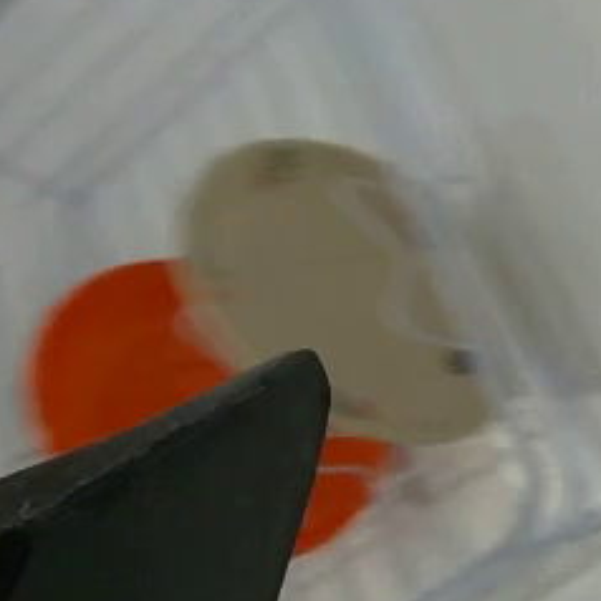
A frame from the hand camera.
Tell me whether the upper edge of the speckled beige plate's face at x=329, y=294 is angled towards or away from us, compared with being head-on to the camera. away from us
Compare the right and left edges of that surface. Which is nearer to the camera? the left edge
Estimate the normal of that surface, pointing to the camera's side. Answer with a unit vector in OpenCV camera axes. x=0.33, y=-0.49, z=-0.80
